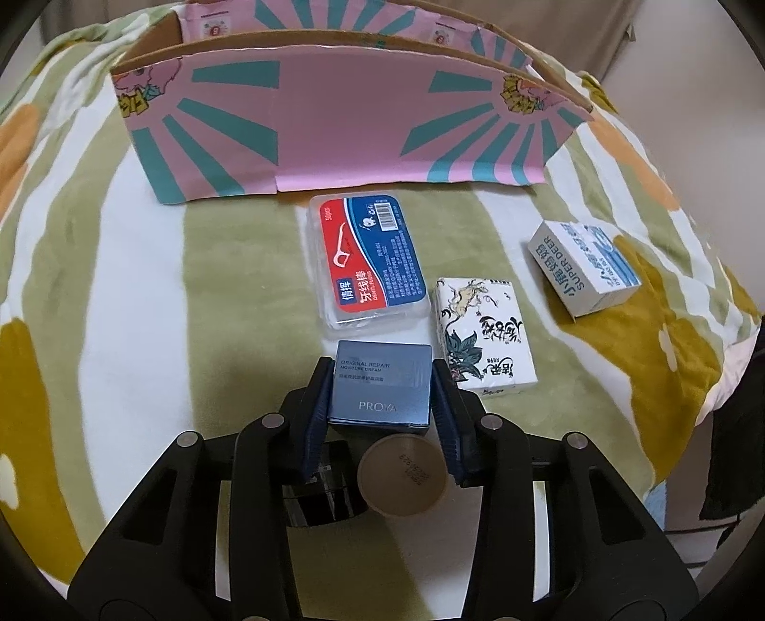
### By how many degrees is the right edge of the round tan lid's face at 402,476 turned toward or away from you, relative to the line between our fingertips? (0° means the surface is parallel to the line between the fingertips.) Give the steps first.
Normal (right, down, forward): [0.04, -0.46, -0.89]
Line between the fingertips: [1.00, 0.01, 0.01]
Result: 2 degrees away from me

